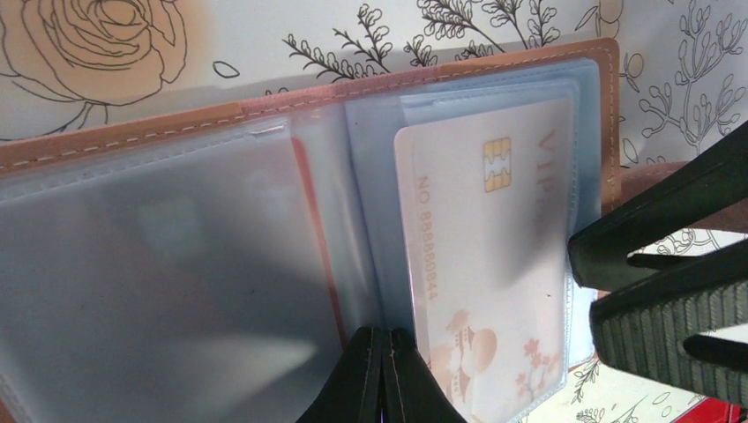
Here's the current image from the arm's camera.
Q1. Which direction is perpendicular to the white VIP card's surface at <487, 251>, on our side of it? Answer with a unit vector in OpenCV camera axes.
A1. (0.43, 0.22, -0.87)

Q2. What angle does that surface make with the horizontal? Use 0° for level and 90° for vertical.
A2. 4°.

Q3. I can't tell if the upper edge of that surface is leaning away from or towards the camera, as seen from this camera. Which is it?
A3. Towards.

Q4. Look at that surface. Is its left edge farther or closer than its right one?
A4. Closer.

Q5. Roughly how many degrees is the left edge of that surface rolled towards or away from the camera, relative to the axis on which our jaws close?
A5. Towards by 27°.

